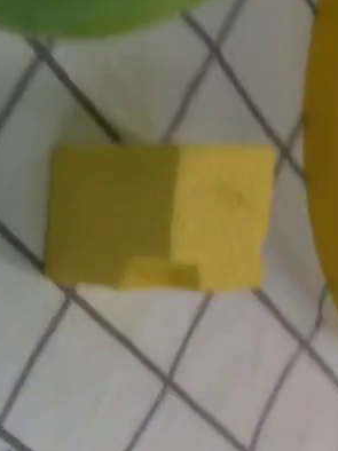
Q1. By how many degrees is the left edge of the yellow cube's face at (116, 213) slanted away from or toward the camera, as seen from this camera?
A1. away by 39 deg

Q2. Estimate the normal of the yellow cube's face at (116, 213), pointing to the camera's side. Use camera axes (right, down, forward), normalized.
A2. (-0.59, -0.02, -0.81)

